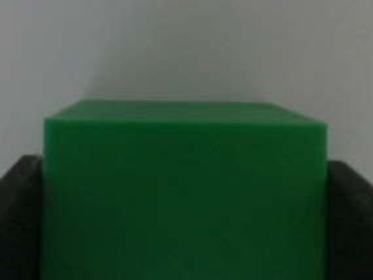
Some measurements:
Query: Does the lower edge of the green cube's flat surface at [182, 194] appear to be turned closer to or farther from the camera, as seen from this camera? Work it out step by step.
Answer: Normal (right, down, forward): [0.07, 0.10, -0.99]
Result: farther
